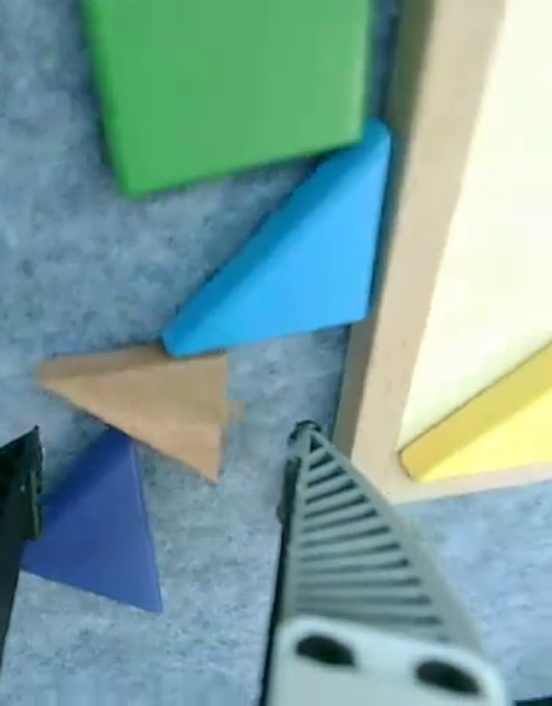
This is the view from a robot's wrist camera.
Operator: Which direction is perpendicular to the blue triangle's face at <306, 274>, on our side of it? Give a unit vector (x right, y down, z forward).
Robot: x=0.29, y=0.63, z=-0.72
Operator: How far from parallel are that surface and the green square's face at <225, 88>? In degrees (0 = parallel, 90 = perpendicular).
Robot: 3°
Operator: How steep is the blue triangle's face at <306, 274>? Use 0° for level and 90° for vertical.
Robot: 1°
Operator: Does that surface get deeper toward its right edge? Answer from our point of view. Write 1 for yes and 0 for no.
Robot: 1
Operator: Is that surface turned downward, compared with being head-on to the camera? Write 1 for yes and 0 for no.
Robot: 1
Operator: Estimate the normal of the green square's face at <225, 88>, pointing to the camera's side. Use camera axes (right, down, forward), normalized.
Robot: x=0.34, y=0.61, z=-0.71
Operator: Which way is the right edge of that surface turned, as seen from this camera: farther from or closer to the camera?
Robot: farther
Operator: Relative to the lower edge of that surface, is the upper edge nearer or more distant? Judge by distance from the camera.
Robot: nearer
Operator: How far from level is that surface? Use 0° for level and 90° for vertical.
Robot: 2°
